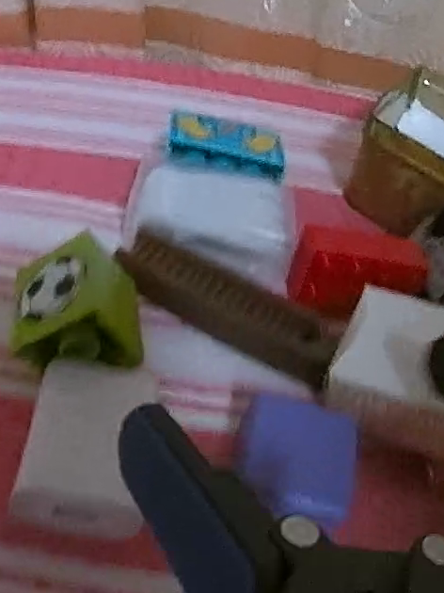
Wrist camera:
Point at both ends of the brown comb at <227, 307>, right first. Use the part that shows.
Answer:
<333, 366> and <118, 250>
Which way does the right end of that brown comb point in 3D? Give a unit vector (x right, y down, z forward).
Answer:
x=0.89, y=0.45, z=-0.12
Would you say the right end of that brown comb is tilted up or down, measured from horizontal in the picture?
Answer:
down
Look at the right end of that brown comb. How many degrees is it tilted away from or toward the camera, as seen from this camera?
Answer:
toward the camera by 6 degrees
